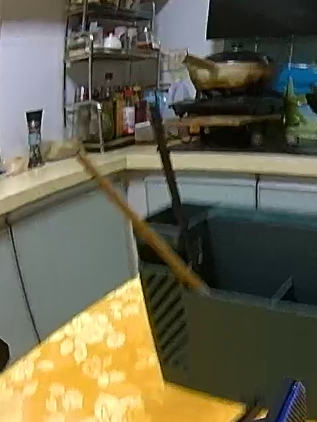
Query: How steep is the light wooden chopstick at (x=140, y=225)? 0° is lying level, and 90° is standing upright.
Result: 53°
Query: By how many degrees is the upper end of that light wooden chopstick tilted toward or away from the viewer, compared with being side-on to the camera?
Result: Toward the viewer by 5°
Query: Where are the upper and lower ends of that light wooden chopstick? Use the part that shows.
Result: (x=78, y=153) and (x=206, y=295)
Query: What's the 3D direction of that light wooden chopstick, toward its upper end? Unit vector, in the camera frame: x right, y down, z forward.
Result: [-0.68, -0.73, -0.09]
